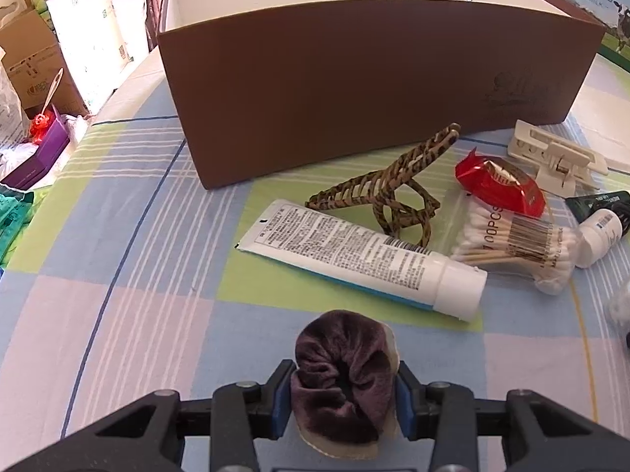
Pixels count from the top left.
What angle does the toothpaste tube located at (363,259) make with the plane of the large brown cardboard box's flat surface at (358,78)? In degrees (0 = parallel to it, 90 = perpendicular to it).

43 degrees.

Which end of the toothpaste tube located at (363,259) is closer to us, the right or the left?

The right end.

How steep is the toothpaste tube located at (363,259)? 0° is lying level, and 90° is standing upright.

9 degrees.

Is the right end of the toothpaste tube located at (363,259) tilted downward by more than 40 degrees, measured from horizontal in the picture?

No.

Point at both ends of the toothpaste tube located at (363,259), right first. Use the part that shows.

(480,302) and (246,217)

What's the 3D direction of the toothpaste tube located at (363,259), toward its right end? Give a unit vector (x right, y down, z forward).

[0.83, 0.29, -0.48]

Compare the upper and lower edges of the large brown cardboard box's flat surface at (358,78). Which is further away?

The lower edge.

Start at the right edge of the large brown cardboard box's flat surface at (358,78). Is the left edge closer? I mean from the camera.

Yes.

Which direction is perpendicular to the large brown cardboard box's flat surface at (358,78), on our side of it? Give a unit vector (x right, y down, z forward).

[0.22, 0.78, -0.59]

